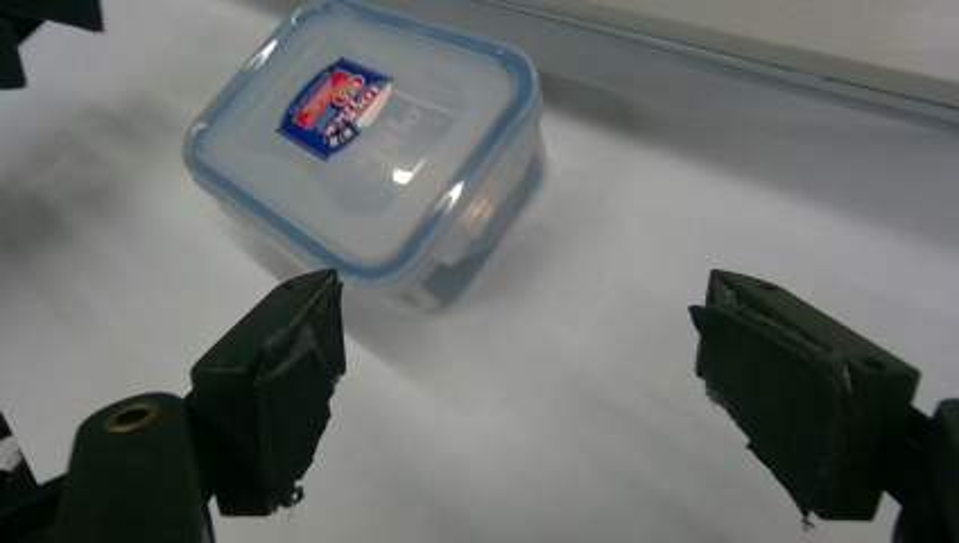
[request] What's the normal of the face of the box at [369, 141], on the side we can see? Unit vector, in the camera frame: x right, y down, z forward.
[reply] [-0.28, -0.38, -0.88]
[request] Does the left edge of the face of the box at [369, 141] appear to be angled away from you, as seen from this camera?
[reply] yes
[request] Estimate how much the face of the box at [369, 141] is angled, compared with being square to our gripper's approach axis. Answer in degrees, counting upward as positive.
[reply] 41
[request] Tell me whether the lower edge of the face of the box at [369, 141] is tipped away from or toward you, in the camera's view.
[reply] toward
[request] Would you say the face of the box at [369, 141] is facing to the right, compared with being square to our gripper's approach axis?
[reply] no
